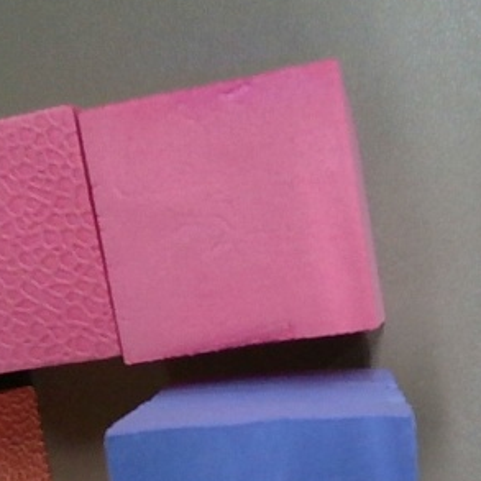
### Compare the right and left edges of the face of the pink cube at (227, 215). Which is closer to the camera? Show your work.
Normal (right, down, forward): (-0.24, -0.09, -0.97)
Result: the right edge

